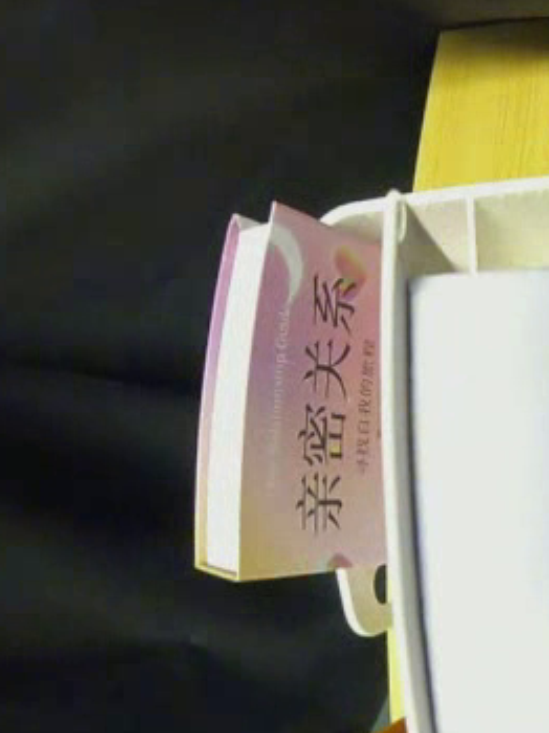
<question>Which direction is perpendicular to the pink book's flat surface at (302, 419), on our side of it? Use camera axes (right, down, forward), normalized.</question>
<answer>x=0.66, y=-0.06, z=-0.75</answer>
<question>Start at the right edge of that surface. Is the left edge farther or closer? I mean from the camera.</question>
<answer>Closer.</answer>
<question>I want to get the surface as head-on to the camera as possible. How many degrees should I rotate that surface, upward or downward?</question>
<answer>0°.</answer>
